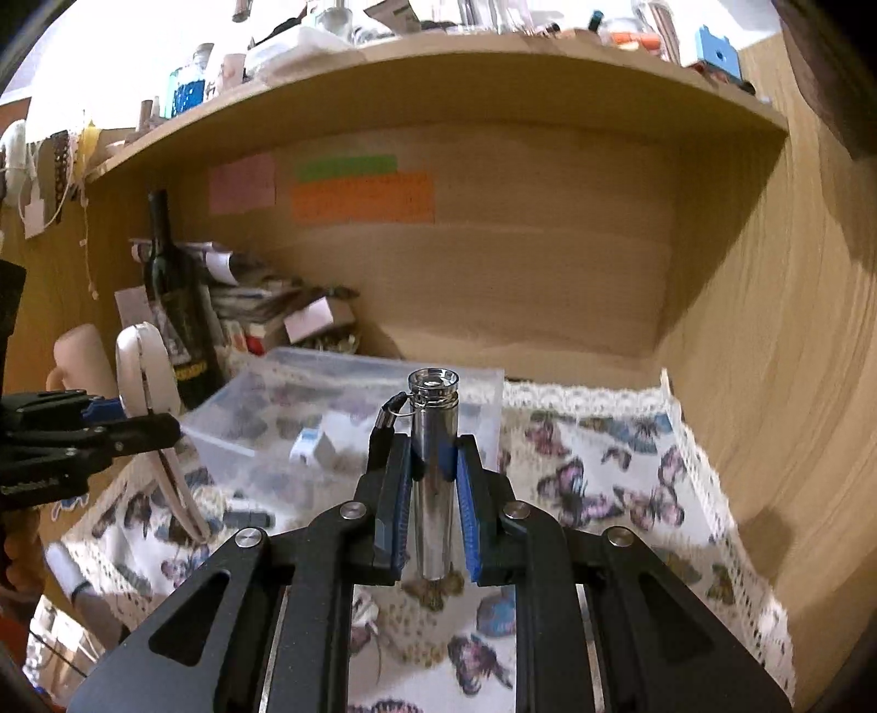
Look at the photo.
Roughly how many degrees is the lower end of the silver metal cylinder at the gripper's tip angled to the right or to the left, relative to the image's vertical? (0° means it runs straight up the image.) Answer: To the left by 1°
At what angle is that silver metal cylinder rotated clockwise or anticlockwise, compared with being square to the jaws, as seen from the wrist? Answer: 0°
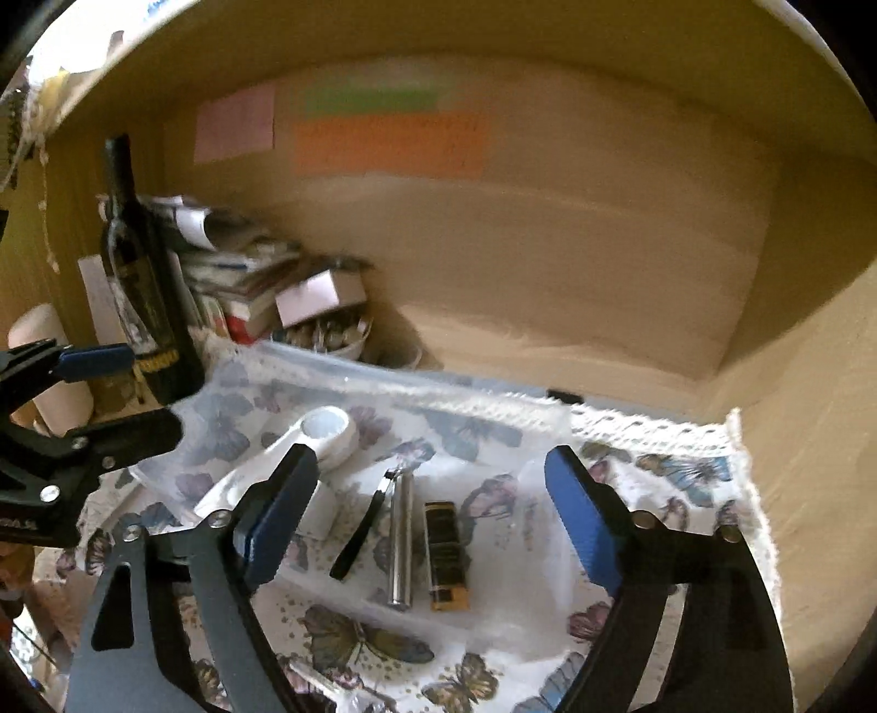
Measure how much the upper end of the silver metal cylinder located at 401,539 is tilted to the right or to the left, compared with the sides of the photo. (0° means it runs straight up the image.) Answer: To the right by 2°
